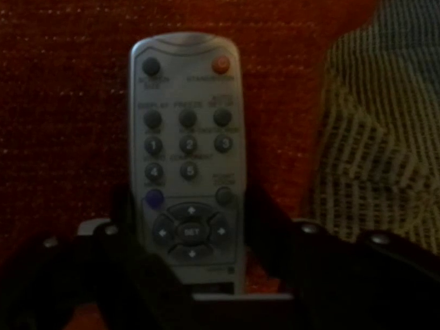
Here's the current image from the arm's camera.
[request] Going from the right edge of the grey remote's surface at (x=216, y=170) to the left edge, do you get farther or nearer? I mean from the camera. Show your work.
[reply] Normal (right, down, forward): x=0.27, y=-0.01, z=-0.96
Result: Nearer.
